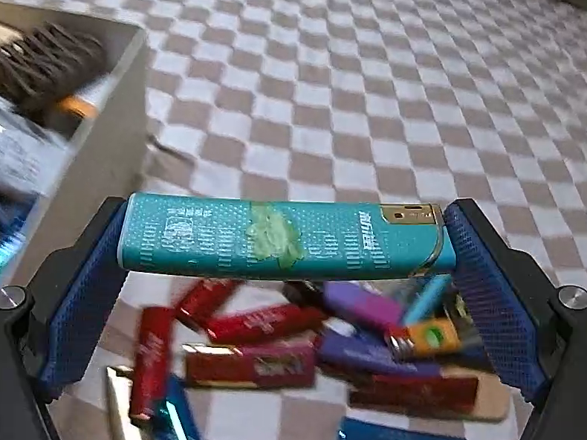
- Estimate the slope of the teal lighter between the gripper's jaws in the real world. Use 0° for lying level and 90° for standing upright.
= 5°
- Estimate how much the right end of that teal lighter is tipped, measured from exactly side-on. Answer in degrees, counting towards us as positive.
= -4
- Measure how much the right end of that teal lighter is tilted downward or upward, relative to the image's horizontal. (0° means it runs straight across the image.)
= down by 2°
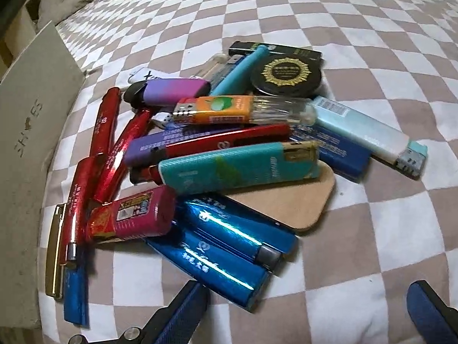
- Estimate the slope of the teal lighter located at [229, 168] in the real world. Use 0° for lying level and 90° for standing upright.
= 3°
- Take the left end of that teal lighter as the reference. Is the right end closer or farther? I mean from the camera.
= closer
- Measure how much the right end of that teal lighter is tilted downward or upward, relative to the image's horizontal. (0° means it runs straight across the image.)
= up by 7°
